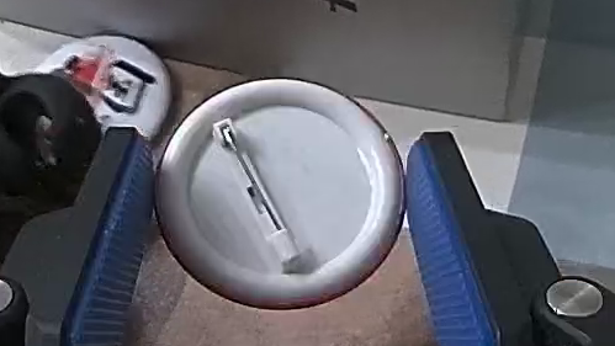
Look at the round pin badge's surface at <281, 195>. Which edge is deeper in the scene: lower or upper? upper
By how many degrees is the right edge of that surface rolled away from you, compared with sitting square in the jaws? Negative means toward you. -1
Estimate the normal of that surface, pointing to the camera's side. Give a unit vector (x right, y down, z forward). (0.01, -0.40, -0.92)
